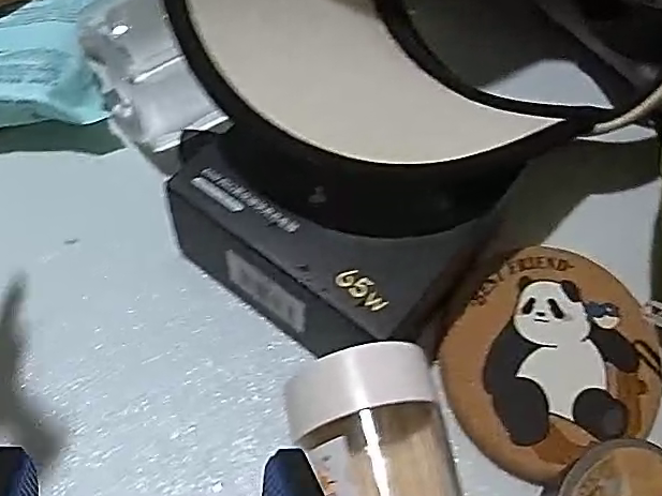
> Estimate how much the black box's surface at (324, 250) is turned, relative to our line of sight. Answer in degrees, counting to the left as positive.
-3
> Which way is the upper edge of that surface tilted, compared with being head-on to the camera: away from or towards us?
away
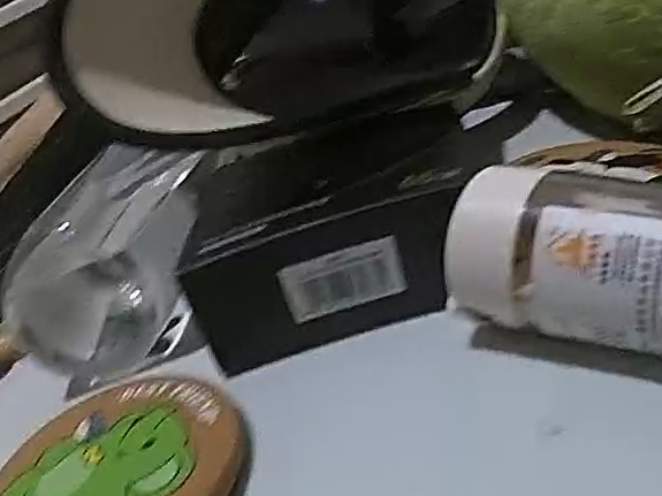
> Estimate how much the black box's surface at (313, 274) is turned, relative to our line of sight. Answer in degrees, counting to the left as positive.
5
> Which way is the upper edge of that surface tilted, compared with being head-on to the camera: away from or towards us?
towards
